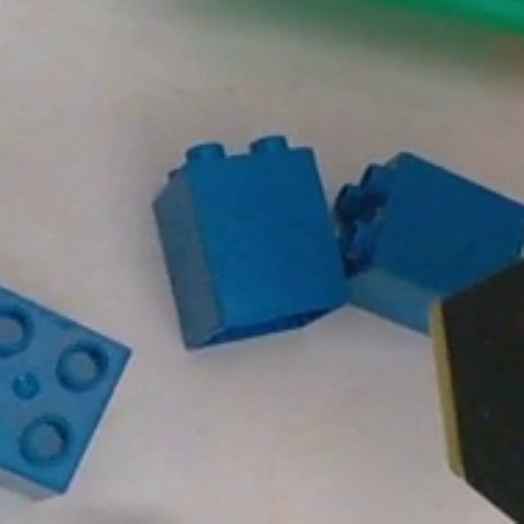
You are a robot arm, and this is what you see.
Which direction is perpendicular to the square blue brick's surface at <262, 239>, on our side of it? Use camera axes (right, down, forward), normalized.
(0.30, -0.24, -0.92)
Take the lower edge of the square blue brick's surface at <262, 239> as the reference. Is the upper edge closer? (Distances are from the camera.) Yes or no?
No
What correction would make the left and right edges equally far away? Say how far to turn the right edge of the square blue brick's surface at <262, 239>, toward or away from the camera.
Turn it 18° toward the camera
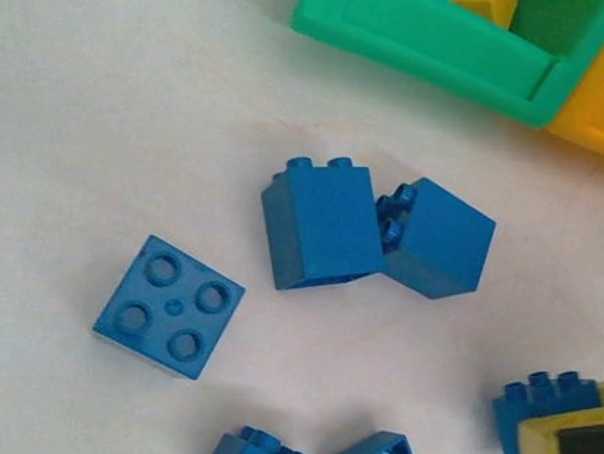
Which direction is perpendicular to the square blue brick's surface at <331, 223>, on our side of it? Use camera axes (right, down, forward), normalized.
(0.34, -0.24, -0.91)
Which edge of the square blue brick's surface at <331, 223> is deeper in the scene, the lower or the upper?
The upper edge
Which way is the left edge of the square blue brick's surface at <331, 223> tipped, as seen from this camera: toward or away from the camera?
Toward the camera
